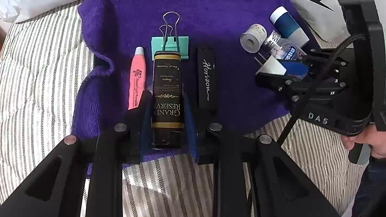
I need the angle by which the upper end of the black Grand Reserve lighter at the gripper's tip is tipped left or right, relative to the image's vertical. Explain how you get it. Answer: Ends: upper (165, 51); lower (169, 148)
Result: 2° left
